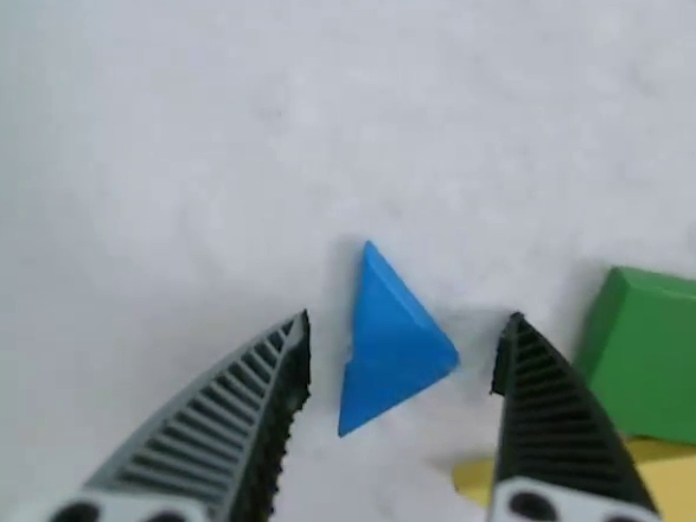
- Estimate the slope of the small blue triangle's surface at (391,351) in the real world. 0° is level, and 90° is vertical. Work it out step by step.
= Normal (right, down, forward): [-0.11, 0.35, -0.93]
Up: [-0.06, 0.37, -0.93]
Result: 3 deg
